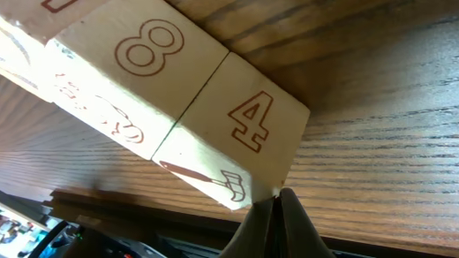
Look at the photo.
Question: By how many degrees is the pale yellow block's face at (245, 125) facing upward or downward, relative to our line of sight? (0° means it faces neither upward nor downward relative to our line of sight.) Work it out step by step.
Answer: Normal (right, down, forward): x=0.31, y=-0.28, z=-0.91
Result: upward by 18 deg

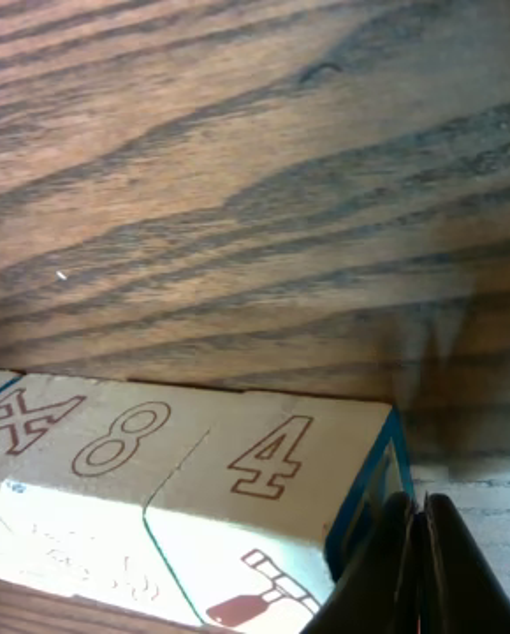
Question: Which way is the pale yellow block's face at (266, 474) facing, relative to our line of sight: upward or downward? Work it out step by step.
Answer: Normal (right, down, forward): x=-0.26, y=-0.87, z=-0.42
Result: upward

